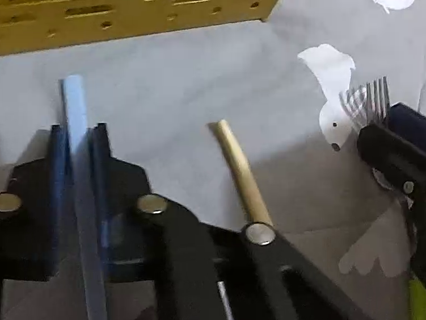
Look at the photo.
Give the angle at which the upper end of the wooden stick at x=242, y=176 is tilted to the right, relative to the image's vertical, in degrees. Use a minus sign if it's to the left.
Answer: -23
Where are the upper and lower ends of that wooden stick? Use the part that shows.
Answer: x=217, y=119 and x=264, y=233
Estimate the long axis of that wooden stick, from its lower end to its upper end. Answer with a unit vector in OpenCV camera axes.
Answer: [-0.40, -0.91, 0.12]
